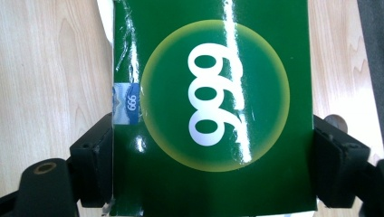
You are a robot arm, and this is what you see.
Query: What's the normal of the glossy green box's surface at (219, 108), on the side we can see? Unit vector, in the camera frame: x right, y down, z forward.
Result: x=0.02, y=-0.02, z=-1.00
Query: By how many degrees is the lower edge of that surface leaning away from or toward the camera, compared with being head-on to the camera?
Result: 1° toward the camera
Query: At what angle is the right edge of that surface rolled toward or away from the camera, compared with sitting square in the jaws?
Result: 1° away from the camera
